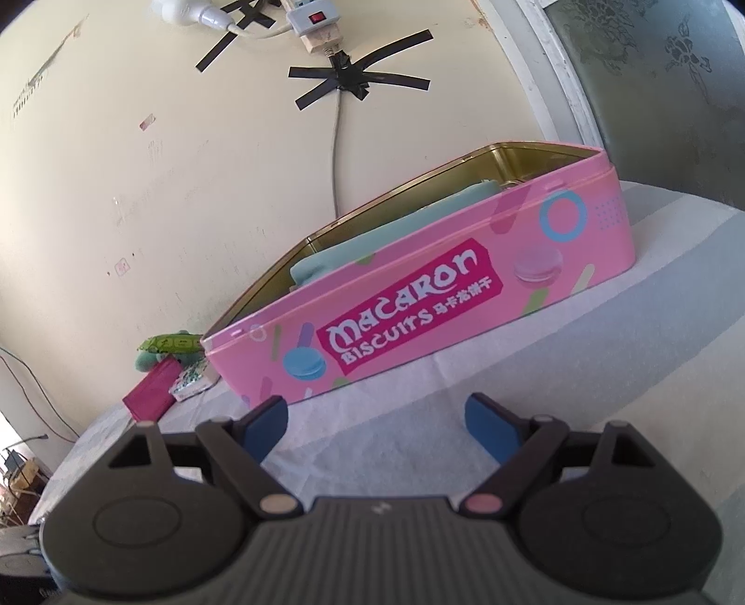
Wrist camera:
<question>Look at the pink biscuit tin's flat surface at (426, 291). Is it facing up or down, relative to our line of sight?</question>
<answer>down</answer>
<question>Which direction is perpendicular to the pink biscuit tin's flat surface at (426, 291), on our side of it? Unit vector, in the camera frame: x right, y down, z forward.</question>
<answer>(-0.11, 0.44, -0.89)</answer>
